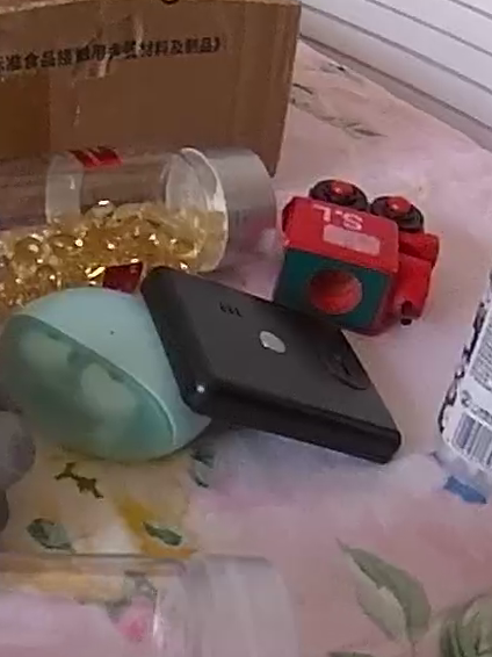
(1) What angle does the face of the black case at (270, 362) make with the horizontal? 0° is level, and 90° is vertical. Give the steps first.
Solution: Normal (right, down, forward): x=0.51, y=-0.75, z=-0.43
Up: x=0.19, y=-0.79, z=-0.58
Result: 21 degrees
